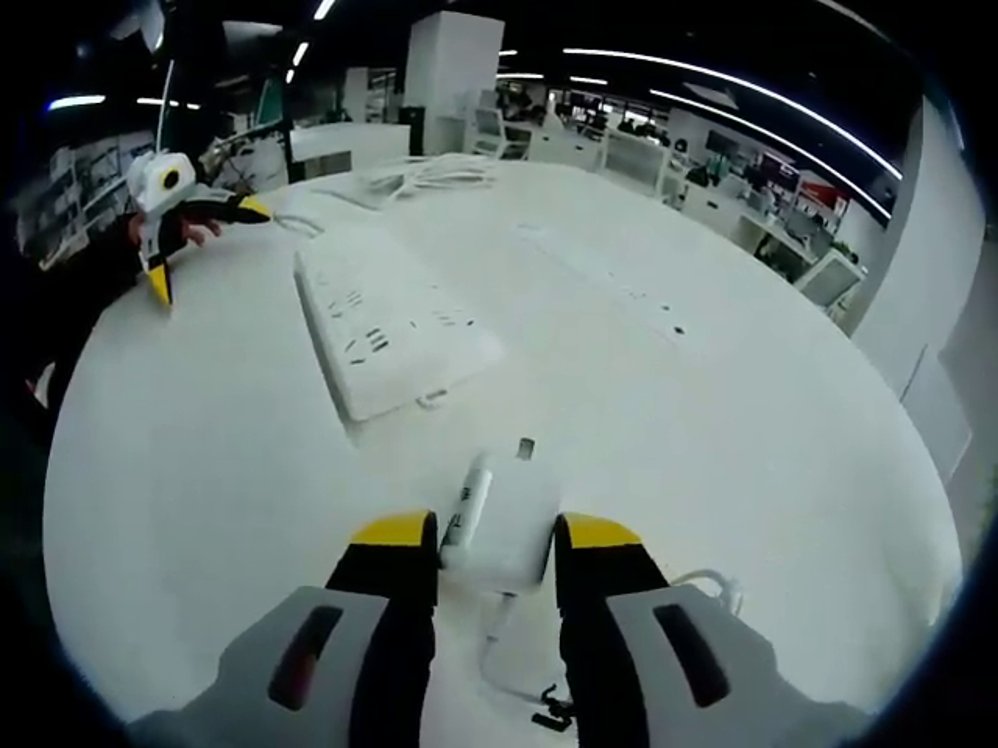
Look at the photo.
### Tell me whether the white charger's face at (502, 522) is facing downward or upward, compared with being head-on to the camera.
upward

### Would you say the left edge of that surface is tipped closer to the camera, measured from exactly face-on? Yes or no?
yes

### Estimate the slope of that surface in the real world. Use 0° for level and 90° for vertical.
4 deg

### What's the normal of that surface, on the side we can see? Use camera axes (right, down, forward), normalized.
(0.19, -0.68, -0.71)

